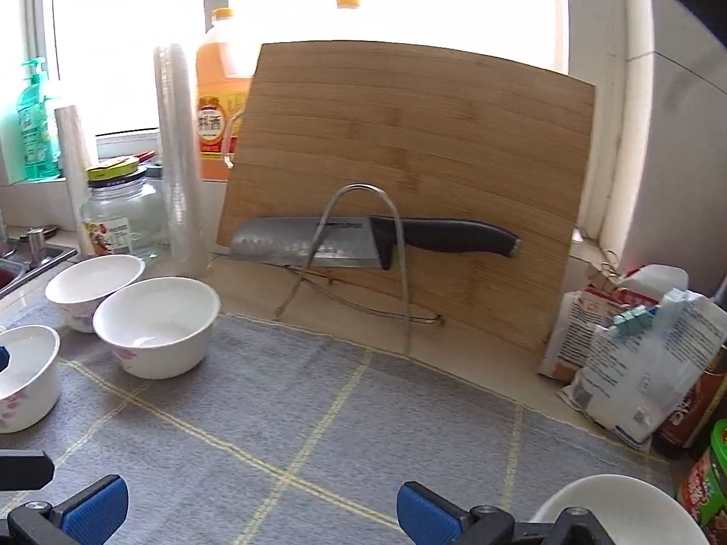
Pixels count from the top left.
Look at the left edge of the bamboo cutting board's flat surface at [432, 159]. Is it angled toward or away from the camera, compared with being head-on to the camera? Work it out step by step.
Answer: Normal (right, down, forward): (-0.36, -0.02, -0.93)
Result: away
